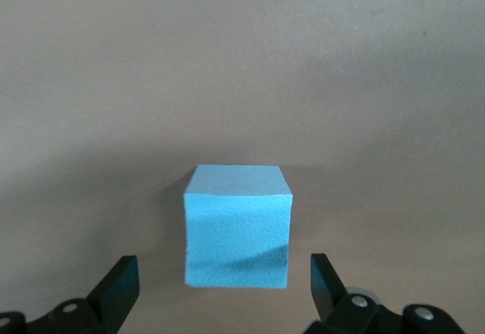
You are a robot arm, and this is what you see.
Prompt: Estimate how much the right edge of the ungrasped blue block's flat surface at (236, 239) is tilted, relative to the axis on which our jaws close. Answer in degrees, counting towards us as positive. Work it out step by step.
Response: Normal (right, down, forward): x=0.00, y=0.22, z=-0.97
Line between the fingertips: x=1.00, y=-0.01, z=0.00
Result: 0

